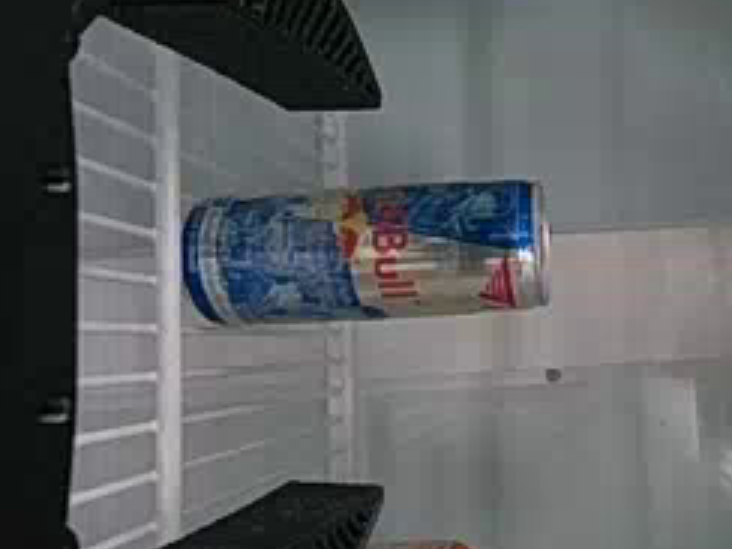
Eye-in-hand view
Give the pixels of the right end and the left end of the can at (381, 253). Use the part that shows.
(548, 251) and (184, 256)
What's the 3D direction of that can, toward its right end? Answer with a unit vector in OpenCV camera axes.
x=0.94, y=-0.02, z=-0.34
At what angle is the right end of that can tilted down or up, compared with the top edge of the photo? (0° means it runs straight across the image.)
Up by 1°.
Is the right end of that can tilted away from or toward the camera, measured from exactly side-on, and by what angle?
Toward by 20°.
